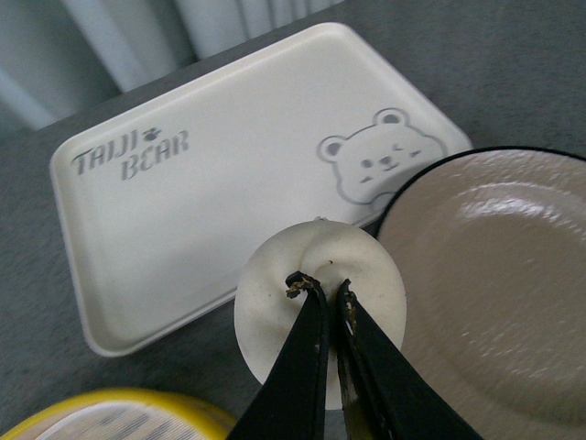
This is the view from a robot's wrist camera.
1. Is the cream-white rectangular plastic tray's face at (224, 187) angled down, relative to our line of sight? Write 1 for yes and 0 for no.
0
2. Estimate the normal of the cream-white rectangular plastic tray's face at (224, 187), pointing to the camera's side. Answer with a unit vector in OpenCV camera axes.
x=-0.12, y=-0.54, z=-0.83
